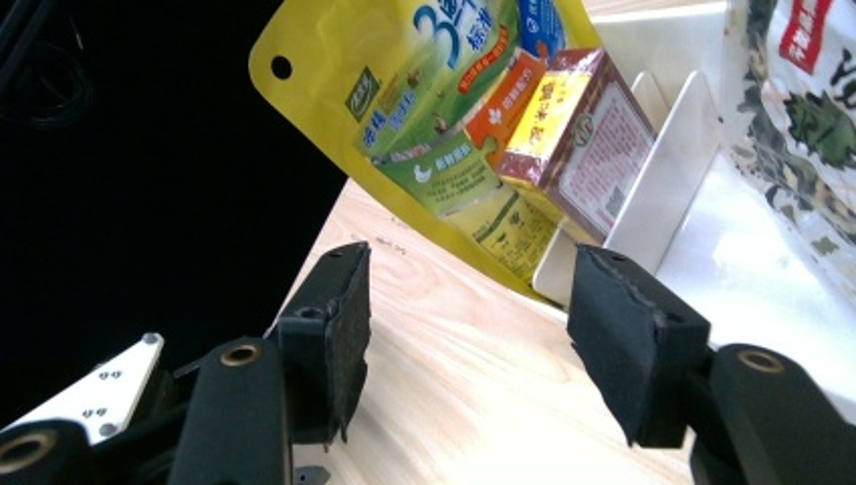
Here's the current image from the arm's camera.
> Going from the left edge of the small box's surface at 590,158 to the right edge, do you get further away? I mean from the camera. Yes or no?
yes
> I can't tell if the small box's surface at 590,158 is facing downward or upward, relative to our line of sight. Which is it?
downward
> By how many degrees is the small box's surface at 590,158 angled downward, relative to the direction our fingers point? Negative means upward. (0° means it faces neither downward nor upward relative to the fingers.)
4
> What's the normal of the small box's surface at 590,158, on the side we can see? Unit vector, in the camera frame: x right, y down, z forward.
(0.61, 0.30, -0.73)
